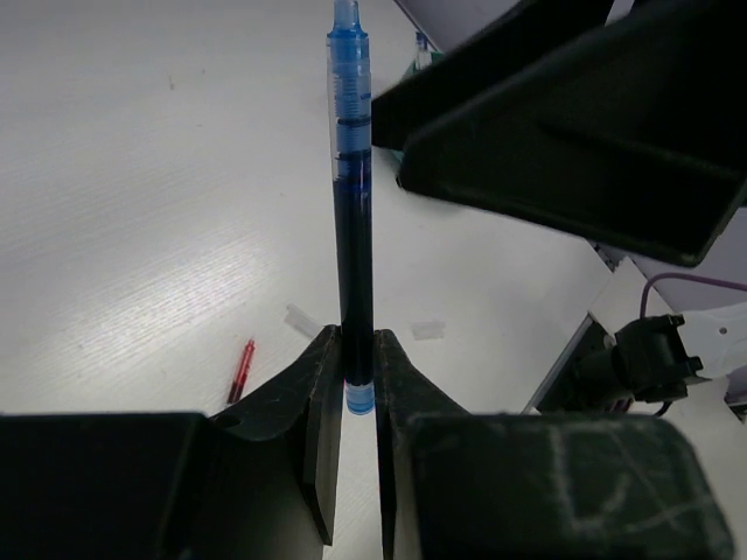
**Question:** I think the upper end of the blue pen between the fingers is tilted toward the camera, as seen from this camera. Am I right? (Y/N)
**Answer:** Y

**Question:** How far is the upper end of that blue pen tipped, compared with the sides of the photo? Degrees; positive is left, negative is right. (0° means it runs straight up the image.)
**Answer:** 1

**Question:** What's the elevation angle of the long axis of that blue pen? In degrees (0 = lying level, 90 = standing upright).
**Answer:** 49°

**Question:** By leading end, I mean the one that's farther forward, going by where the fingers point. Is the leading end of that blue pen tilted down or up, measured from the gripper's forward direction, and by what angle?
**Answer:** Up by 70°

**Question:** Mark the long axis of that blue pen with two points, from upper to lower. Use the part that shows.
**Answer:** [349, 0] and [358, 413]

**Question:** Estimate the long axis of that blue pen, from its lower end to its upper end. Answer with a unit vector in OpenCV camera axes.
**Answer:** x=0.00, y=-0.86, z=-0.51

